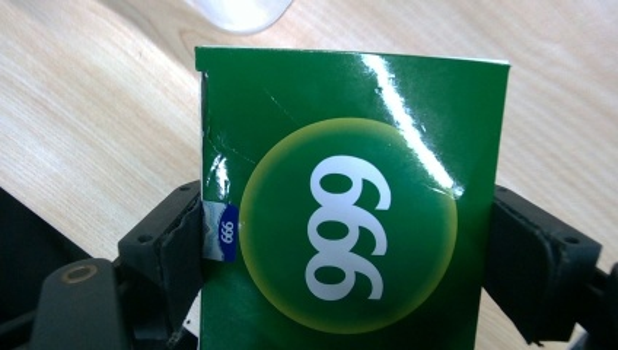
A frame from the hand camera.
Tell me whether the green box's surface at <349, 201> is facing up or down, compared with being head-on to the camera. Down.
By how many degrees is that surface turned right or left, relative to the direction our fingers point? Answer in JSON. {"direction": "left", "degrees": 2}
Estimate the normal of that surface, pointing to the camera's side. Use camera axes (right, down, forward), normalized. (-0.02, 0.12, -0.99)
